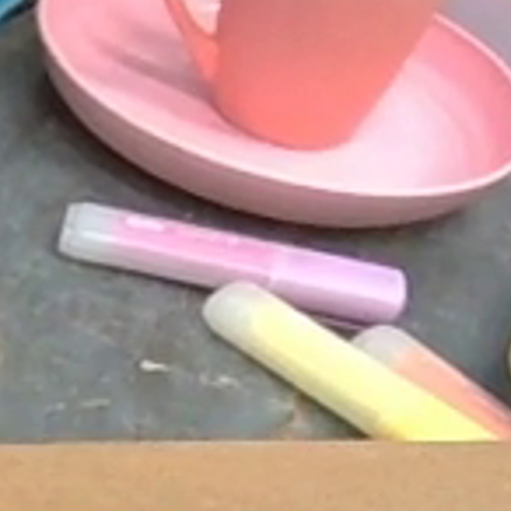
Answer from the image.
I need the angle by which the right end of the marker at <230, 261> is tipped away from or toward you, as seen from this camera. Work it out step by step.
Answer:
Ends: right <406, 299>; left <61, 226>
Axis, left to right (right, down, forward): x=0.97, y=0.24, z=0.09
Result: Away by 5°.
